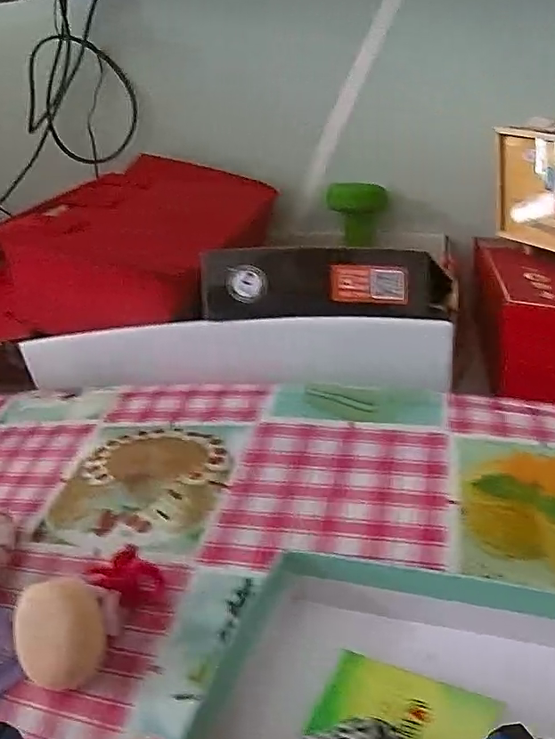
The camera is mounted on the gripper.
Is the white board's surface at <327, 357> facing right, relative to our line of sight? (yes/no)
no
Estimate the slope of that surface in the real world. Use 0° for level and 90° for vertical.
78 degrees
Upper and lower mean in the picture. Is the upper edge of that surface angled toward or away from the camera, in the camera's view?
toward the camera
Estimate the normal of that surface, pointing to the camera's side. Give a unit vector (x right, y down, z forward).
[-0.25, 0.28, -0.93]
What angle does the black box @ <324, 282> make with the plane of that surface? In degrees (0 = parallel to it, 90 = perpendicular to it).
7 degrees
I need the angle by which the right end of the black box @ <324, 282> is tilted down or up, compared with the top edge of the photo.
1 degree down
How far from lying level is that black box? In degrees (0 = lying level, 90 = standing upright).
4 degrees
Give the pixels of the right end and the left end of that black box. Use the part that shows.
<450, 289> and <198, 286>
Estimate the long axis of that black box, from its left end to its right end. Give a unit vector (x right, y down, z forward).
[0.99, 0.00, -0.14]
